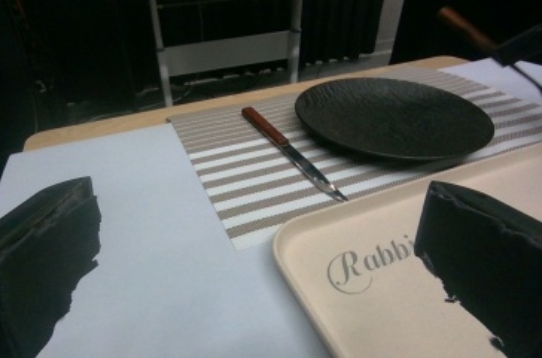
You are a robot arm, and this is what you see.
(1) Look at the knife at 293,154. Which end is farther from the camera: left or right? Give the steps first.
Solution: Ends: left 245,107; right 343,203
Axis, right to left (right, down, forward): [-0.49, -0.58, 0.65]
Result: the left end
